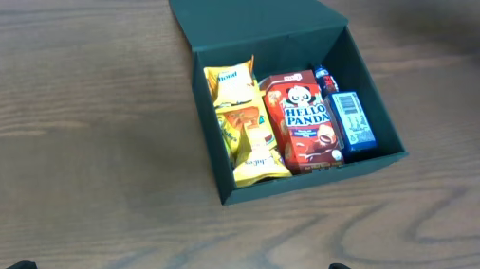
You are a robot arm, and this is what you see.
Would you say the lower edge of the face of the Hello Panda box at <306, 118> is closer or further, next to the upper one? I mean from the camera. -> closer
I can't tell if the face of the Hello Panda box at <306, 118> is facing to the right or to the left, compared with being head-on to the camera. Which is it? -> right
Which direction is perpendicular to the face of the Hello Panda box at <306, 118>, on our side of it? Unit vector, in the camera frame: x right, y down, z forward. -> (0.23, -0.43, -0.87)
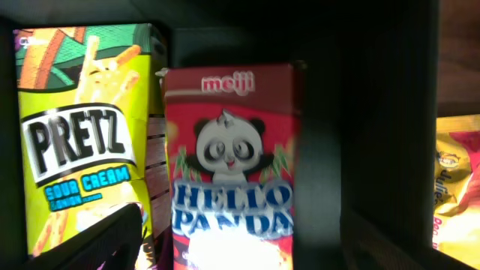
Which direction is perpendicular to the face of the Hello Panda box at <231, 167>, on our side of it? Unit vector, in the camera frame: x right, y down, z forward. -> (0.00, 0.01, -1.00)
